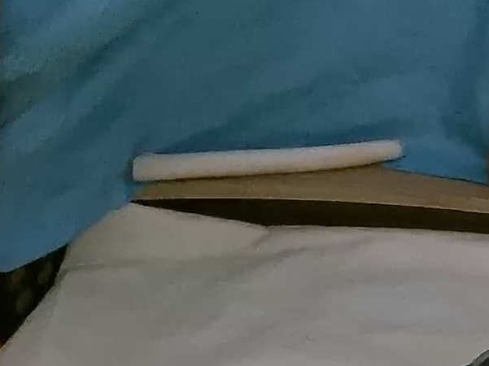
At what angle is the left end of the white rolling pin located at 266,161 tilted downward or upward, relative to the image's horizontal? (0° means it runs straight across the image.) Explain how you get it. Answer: Ends: left 132,175; right 402,155
Result: 4 degrees down
